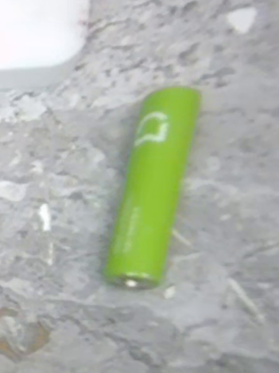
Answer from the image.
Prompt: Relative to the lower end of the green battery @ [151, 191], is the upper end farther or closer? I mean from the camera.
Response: Farther

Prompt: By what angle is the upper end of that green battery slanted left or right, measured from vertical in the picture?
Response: Right by 13°

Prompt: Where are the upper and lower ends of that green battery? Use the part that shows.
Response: [175, 87] and [129, 288]

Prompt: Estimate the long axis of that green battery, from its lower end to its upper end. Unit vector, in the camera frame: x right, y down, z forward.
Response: x=0.12, y=-0.91, z=0.40

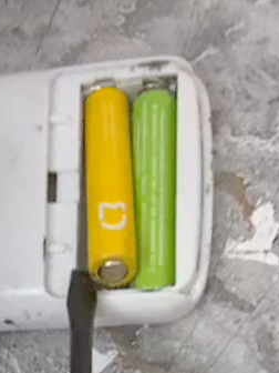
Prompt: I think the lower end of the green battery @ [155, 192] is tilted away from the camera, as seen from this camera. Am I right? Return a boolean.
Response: False

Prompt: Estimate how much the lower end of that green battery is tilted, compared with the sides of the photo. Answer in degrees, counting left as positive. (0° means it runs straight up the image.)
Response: -1

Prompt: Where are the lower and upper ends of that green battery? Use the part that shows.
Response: [157, 289] and [153, 87]

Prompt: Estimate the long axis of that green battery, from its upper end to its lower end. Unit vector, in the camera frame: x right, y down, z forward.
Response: x=0.03, y=0.92, z=-0.39

